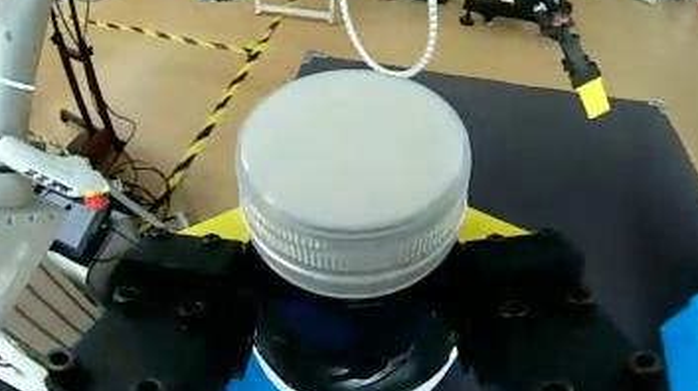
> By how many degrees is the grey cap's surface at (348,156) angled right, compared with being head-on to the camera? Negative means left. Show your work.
Normal (right, down, forward): x=-0.02, y=-0.52, z=-0.86
Result: -1
